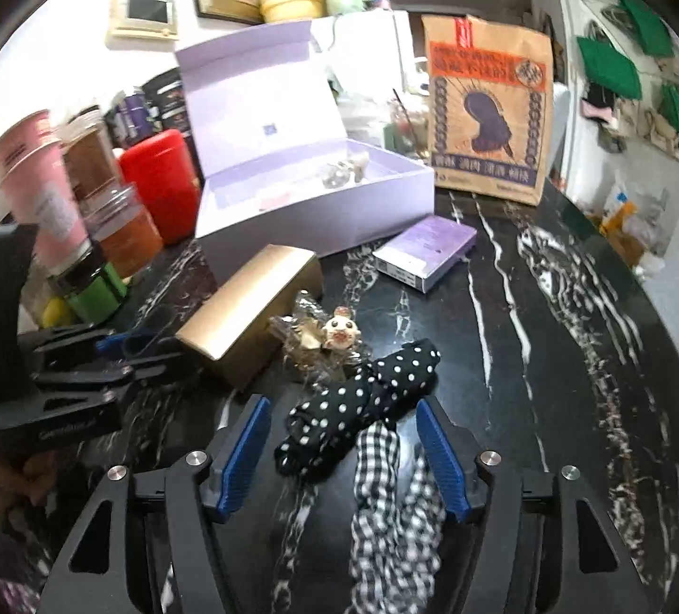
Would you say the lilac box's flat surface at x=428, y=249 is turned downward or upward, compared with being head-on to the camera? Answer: up
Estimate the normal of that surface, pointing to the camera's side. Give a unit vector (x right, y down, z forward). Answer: (-0.14, -0.71, -0.69)
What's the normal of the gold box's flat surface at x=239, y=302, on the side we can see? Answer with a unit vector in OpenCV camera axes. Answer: (-0.11, -0.69, -0.71)
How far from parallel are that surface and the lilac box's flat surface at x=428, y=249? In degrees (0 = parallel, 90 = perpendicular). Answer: 3°
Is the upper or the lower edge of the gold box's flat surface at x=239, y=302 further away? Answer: upper
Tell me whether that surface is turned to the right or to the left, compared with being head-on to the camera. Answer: left
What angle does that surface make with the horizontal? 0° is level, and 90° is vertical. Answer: 3°
